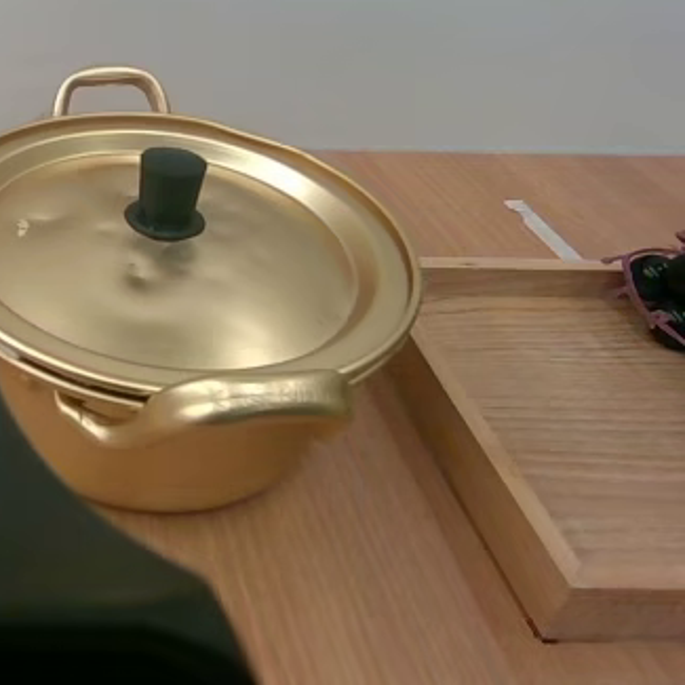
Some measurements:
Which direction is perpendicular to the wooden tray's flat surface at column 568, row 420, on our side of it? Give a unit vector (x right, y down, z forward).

[0.24, -0.76, -0.61]

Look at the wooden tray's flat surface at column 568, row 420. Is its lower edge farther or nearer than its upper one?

nearer

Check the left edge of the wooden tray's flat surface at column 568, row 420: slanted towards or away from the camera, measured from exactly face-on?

towards the camera

